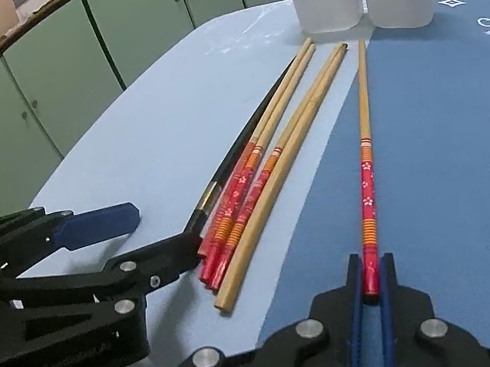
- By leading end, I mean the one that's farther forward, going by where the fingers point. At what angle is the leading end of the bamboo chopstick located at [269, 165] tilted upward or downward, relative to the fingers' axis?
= Upward by 34°
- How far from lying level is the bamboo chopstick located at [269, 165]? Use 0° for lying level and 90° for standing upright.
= 0°
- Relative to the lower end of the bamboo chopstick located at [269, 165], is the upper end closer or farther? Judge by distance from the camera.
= Farther
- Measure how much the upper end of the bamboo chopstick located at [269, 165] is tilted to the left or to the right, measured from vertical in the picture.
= To the right by 28°
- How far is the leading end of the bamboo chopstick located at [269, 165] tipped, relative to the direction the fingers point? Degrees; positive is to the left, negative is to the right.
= -13
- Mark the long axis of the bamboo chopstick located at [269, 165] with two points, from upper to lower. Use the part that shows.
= [338, 47] and [211, 288]
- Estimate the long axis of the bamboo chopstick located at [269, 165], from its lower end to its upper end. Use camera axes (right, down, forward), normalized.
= x=0.41, y=-0.74, z=0.53
